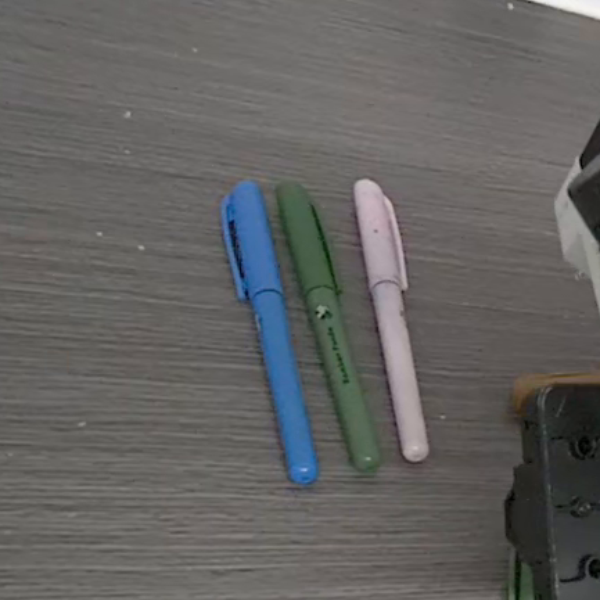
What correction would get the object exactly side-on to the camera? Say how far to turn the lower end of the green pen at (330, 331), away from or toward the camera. Turn it away from the camera by 39°.
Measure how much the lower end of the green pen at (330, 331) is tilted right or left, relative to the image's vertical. Right by 15°.
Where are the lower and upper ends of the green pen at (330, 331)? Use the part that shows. (368, 472) and (289, 179)
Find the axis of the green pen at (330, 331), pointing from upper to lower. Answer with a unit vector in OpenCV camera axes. (0.17, 0.75, -0.64)
